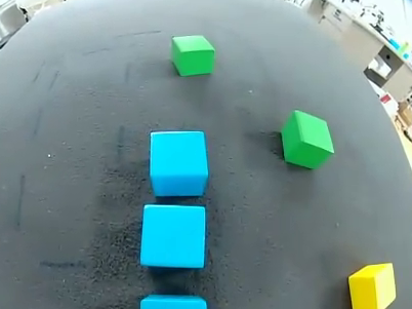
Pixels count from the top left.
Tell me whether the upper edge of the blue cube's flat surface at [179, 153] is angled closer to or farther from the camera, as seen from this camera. farther from the camera
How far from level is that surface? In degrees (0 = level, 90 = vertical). 2°
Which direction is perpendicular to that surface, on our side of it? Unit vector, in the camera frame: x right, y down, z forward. [0.14, -0.55, -0.83]
